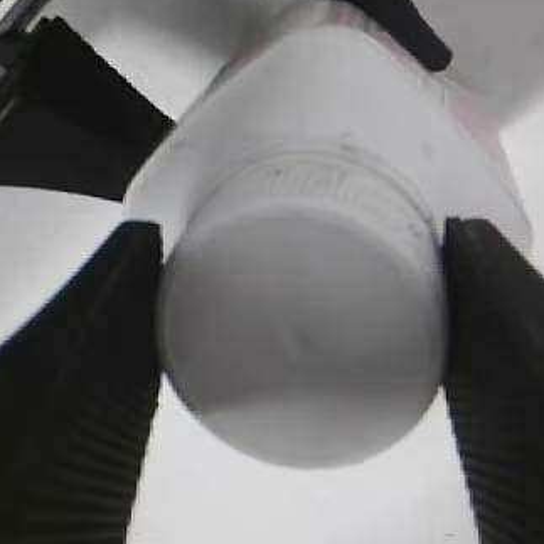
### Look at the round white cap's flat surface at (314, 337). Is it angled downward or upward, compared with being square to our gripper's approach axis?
upward

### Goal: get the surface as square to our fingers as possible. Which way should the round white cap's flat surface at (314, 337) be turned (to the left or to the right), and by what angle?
turn it 8° to the right

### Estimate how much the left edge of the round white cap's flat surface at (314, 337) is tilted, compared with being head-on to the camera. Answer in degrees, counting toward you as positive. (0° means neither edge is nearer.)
-7

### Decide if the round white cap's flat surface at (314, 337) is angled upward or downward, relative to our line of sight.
downward

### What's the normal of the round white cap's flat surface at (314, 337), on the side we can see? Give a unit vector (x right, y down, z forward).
[-0.16, 0.40, -0.90]

